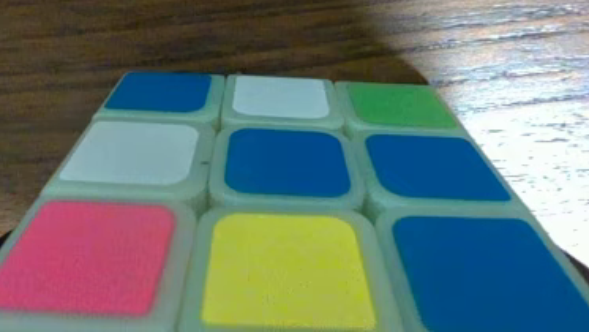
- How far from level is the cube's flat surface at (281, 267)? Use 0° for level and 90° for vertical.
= 85 deg
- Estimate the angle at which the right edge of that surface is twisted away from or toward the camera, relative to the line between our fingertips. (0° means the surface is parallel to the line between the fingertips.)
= 2 deg away
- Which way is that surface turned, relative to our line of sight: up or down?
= Up
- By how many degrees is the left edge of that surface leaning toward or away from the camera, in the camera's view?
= 5 deg toward
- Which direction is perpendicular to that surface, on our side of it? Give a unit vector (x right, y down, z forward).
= [0.07, -0.79, -0.61]
